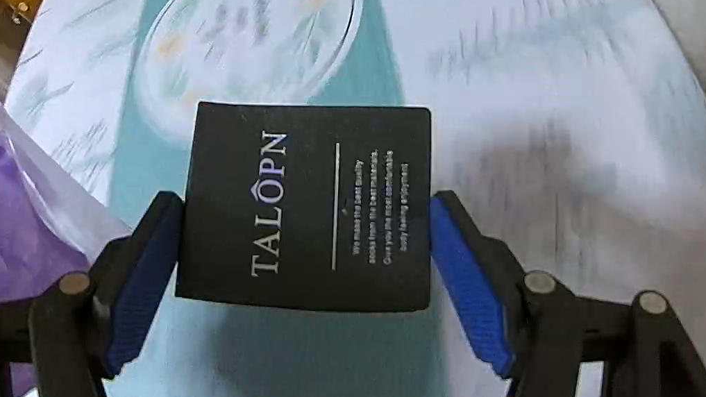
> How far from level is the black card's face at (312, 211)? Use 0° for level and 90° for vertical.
21 degrees.
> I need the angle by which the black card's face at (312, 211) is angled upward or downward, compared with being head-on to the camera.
9 degrees up.
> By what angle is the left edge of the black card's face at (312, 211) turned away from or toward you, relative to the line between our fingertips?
2 degrees away.
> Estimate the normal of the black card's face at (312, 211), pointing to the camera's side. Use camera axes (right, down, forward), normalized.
x=0.07, y=-0.18, z=-0.98
